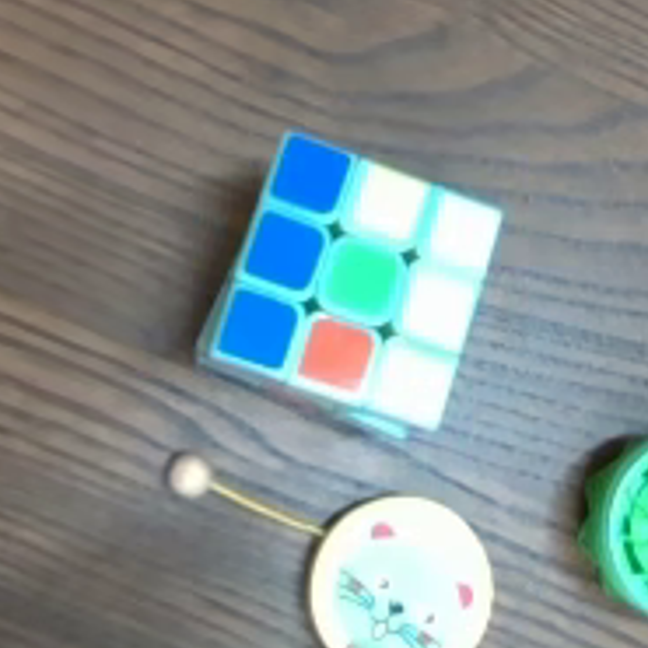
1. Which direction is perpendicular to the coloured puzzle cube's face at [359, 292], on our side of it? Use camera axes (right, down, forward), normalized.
[0.15, -0.09, -0.98]
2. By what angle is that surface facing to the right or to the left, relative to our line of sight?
10 degrees right.
